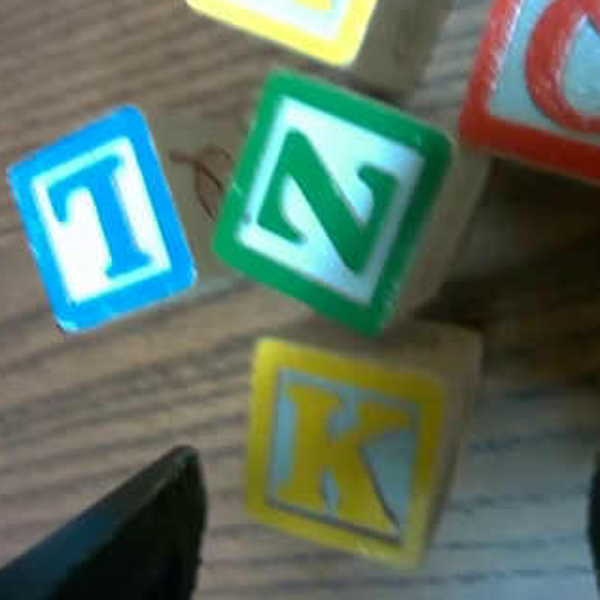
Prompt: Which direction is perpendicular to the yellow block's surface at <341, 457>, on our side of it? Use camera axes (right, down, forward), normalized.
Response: [-0.44, 0.17, -0.88]

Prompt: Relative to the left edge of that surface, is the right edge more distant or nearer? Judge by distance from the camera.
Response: nearer

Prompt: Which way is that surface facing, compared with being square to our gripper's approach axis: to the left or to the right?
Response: left

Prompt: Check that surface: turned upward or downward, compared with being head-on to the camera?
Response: down

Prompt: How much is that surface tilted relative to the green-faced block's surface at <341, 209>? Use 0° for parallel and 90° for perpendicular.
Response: 0°

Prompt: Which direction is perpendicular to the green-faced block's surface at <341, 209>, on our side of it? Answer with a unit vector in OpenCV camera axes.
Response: [-0.44, 0.17, -0.88]

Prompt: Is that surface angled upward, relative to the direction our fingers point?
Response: yes

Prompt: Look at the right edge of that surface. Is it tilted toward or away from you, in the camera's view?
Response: toward

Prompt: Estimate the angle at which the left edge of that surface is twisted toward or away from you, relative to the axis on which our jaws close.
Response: 17° away

